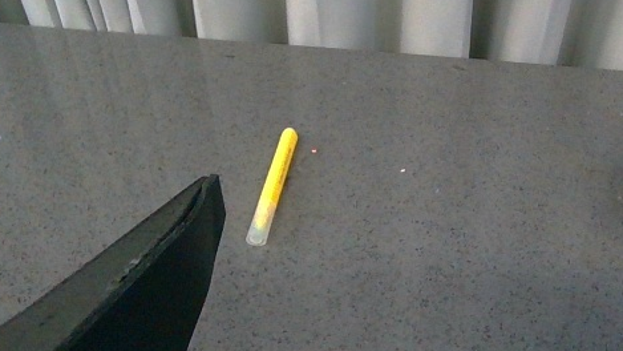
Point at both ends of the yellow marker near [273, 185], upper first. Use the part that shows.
[292, 128] and [254, 245]
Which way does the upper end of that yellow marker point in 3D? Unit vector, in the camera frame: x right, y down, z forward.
[0.17, -0.69, 0.70]
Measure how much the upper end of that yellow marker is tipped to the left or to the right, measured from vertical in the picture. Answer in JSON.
{"direction": "right", "degrees": 18}
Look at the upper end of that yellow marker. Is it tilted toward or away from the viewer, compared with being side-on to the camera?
Away.
